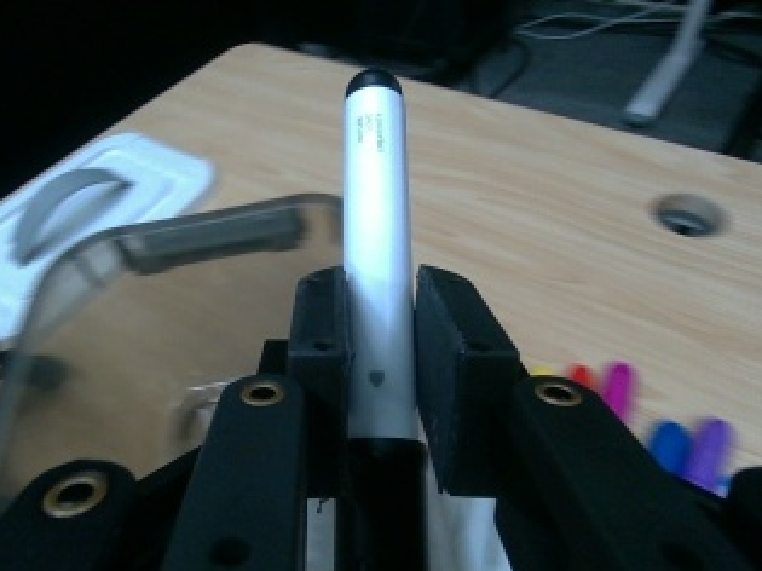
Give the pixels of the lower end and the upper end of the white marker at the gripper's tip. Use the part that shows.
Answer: 389,437 and 369,70
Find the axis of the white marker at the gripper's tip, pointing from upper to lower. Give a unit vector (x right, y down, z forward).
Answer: [0.05, 0.93, -0.35]
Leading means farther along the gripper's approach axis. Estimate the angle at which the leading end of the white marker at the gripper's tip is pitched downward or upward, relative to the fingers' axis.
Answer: Up by 52 degrees
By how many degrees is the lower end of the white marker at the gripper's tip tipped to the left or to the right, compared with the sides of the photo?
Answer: Right by 3 degrees
